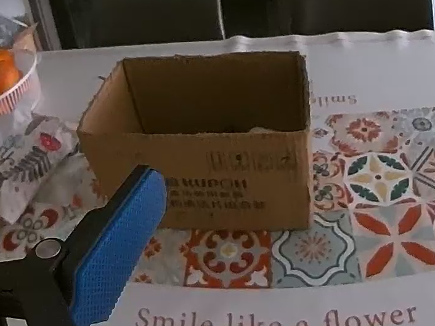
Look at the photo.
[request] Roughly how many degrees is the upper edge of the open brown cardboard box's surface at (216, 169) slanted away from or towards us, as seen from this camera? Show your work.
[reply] Normal (right, down, forward): (-0.14, 0.71, -0.69)
Result: 47° towards
